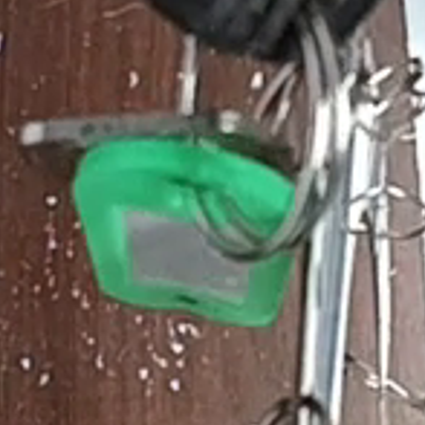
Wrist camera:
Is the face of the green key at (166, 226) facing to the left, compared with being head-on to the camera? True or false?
True.
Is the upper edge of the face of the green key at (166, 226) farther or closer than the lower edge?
Closer.
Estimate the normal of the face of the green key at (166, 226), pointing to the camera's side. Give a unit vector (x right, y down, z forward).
x=-0.42, y=0.50, z=-0.76
